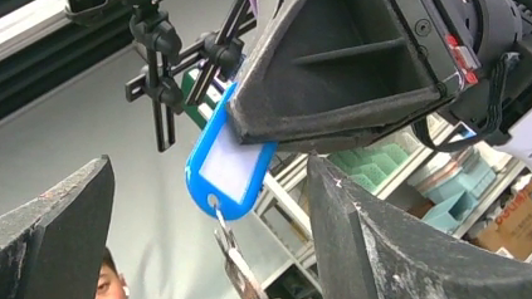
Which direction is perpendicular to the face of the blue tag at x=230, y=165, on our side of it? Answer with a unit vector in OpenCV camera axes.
[0.59, -0.38, -0.71]

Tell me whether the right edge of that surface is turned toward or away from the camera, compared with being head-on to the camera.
Away.

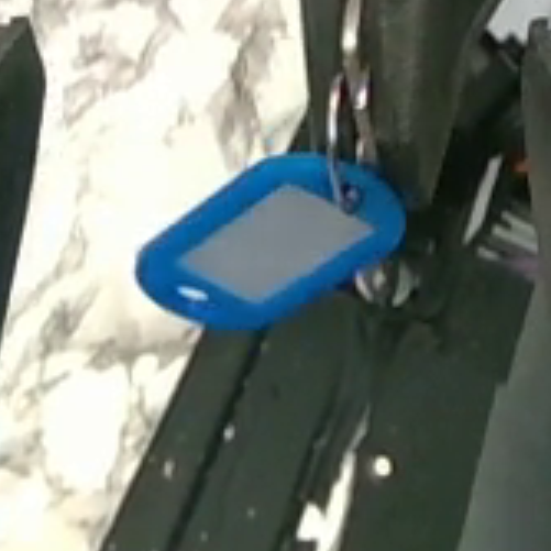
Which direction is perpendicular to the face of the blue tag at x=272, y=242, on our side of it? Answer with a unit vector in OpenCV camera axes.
[-0.28, 0.72, -0.64]

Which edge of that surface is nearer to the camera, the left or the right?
Right.

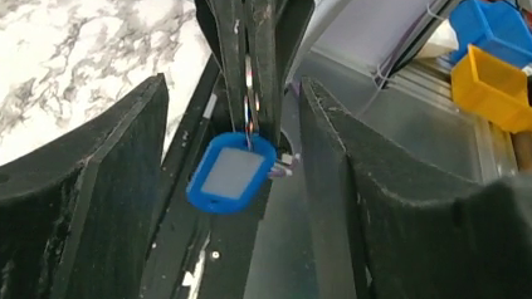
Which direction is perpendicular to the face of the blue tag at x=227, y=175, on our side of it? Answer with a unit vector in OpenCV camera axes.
[-0.04, 0.69, -0.72]

